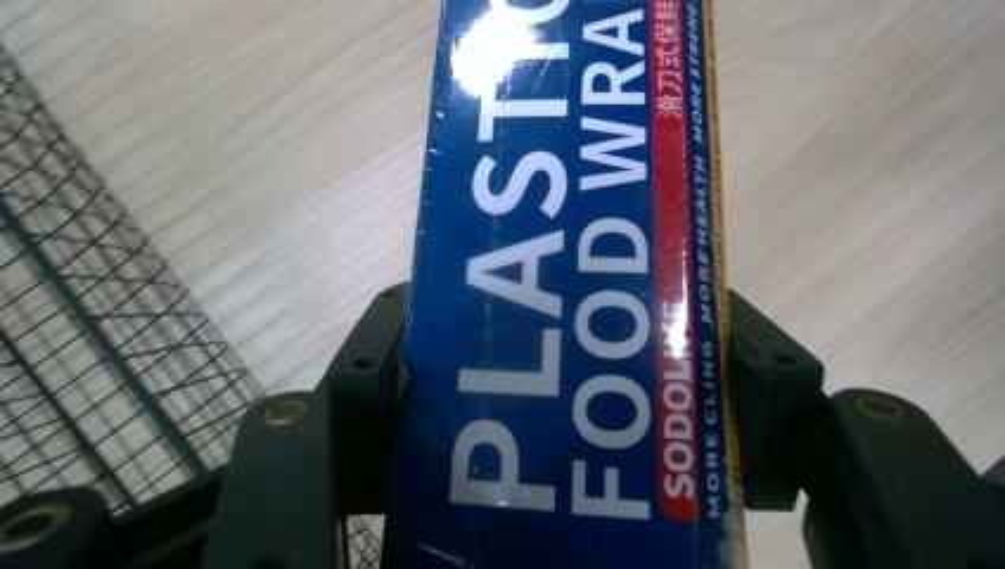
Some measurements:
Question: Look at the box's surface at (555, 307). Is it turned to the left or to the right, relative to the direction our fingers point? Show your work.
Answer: Normal (right, down, forward): x=-0.17, y=-0.27, z=-0.95
Fingers: x=0.00, y=-0.30, z=0.95
Result: Left.

